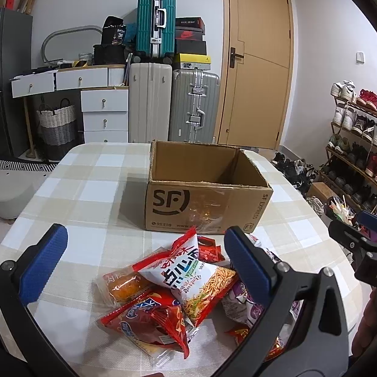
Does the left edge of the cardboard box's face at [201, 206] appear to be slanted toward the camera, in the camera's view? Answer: yes
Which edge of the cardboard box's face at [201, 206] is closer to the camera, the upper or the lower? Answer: upper
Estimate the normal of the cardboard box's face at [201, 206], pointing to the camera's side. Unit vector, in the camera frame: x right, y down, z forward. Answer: (0.07, 0.57, -0.82)
